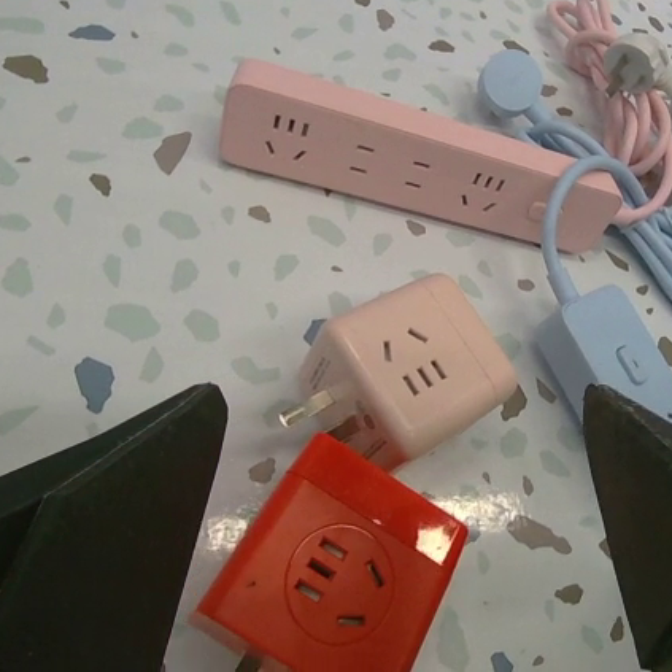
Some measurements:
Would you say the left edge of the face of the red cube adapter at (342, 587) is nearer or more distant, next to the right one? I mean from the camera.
nearer

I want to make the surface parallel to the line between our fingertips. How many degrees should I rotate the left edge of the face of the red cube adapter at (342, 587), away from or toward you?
turn it away from me by 21°

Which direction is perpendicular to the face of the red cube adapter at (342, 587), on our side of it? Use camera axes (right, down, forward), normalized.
[0.24, -0.43, -0.87]

